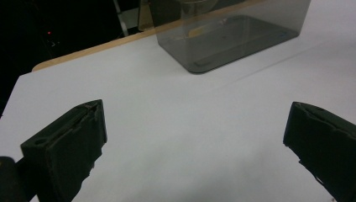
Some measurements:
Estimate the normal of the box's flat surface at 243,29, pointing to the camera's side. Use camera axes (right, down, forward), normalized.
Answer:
[0.42, 0.55, -0.72]
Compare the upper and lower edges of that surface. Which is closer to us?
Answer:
upper
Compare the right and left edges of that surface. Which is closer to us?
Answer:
left
